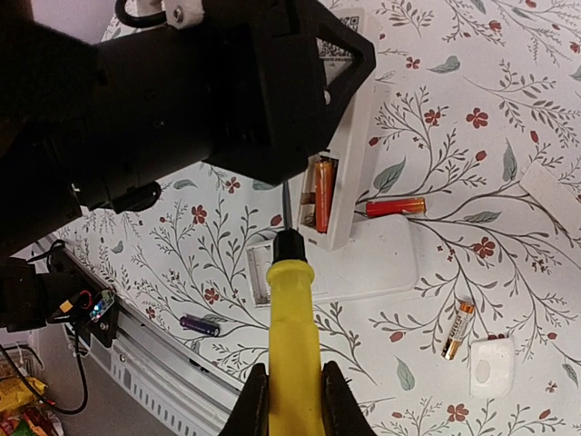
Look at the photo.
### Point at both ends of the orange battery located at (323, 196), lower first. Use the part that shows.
(321, 232) and (326, 160)

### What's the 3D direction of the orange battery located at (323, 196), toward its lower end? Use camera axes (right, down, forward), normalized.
x=-0.03, y=0.95, z=0.32

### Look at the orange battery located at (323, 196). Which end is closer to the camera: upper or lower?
the upper end

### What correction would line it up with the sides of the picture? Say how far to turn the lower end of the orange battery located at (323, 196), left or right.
turn it 4° right

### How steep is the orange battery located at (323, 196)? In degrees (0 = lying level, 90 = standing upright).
20°

